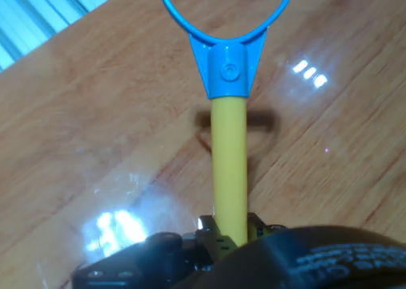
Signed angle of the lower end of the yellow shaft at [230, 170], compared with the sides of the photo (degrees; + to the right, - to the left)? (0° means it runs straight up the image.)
1
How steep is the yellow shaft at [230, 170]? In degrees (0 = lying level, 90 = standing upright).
16 degrees
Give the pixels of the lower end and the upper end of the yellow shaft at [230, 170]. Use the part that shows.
[231, 245] and [228, 97]
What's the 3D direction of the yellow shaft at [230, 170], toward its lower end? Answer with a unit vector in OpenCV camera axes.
x=0.01, y=1.00, z=-0.09
